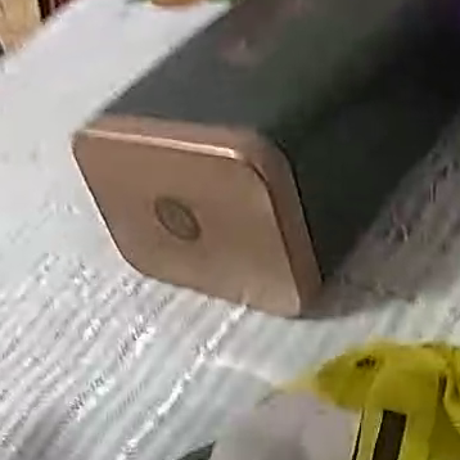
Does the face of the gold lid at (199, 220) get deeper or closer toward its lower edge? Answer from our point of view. Deeper.
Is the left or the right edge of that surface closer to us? Right.
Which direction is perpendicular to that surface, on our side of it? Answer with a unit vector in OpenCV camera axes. x=-0.56, y=0.62, z=-0.55
